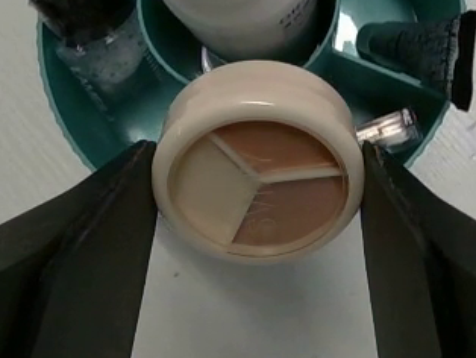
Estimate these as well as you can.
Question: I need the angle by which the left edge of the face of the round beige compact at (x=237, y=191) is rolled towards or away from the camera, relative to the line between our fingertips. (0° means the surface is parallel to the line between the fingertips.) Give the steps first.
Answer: Normal (right, down, forward): (-0.03, 0.48, -0.88)
Line between the fingertips: (1.00, 0.01, -0.08)
Result: Towards by 3 degrees.

